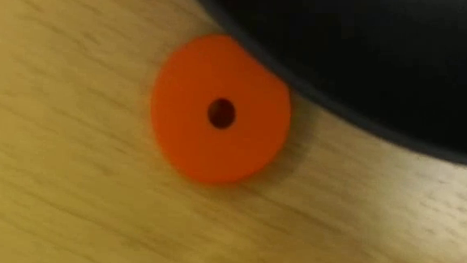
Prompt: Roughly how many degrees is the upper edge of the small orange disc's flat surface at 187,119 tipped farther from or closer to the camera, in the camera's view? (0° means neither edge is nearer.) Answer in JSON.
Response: {"direction": "closer", "degrees": 2}

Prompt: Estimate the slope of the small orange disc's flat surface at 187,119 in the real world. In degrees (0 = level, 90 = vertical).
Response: 2 deg

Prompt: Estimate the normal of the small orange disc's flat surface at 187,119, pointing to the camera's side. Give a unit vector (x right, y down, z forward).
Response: x=-0.02, y=0.05, z=-1.00

